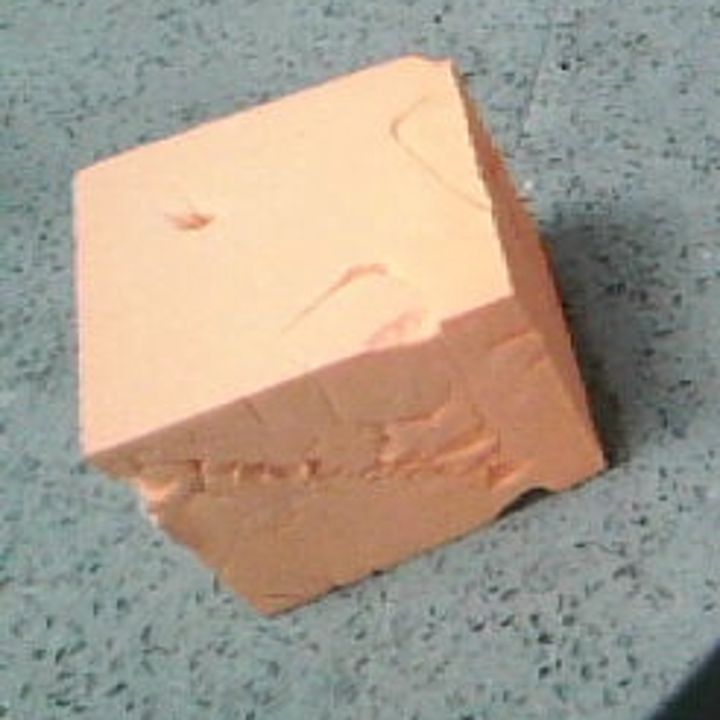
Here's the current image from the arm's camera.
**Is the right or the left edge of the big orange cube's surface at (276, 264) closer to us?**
Right

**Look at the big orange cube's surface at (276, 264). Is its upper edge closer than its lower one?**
No

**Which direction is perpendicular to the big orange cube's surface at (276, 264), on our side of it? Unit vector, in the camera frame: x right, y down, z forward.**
[-0.35, -0.53, -0.77]

